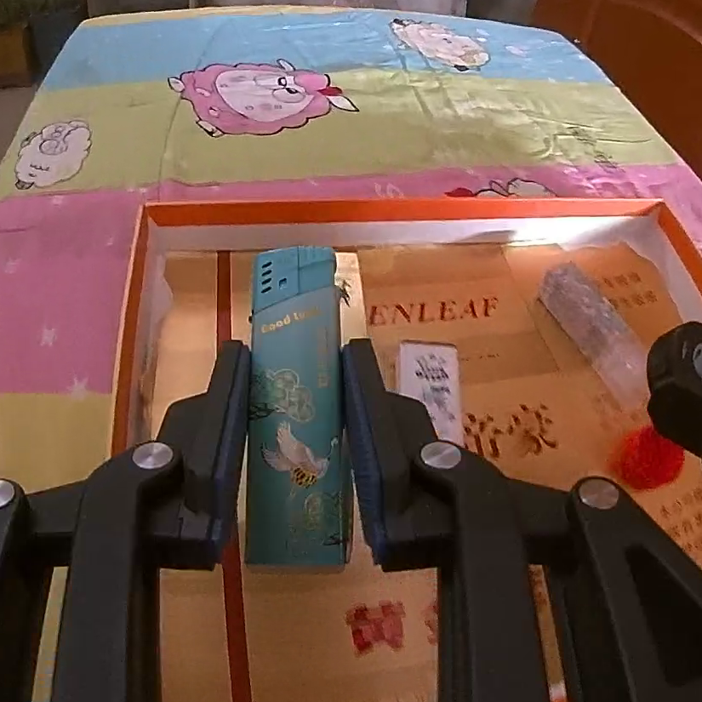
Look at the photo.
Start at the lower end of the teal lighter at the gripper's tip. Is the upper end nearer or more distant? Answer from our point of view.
more distant

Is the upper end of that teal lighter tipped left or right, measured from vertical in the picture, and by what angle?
1 deg left

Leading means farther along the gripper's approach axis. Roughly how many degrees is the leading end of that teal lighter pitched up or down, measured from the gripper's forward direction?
40 deg up

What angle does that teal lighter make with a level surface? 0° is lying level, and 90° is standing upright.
12 deg

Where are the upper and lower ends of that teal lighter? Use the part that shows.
column 295, row 247 and column 298, row 567

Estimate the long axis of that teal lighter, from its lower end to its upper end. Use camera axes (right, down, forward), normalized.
[-0.06, -0.94, 0.34]

